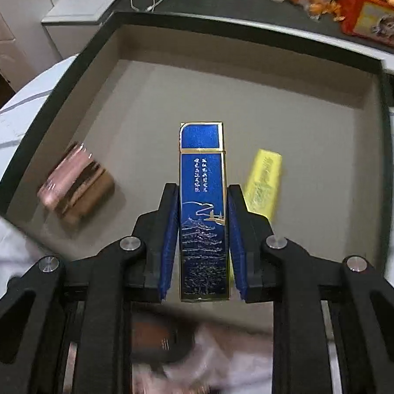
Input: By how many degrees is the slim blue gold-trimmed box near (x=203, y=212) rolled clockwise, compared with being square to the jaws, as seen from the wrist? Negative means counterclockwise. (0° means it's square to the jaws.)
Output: -4
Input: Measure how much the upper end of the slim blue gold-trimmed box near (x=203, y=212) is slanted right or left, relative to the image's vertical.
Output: 3° left
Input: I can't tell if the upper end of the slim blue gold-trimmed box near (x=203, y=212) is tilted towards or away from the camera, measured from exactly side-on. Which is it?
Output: away
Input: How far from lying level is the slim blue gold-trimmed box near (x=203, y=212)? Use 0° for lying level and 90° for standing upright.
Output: 5°
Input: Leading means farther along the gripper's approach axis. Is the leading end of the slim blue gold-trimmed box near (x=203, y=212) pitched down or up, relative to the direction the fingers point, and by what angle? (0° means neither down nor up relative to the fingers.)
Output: 49° up
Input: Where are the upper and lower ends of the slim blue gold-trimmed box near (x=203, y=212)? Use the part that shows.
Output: (x=198, y=121) and (x=208, y=301)
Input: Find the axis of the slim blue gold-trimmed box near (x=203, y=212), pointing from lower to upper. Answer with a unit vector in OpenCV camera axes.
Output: [-0.04, -0.98, 0.20]
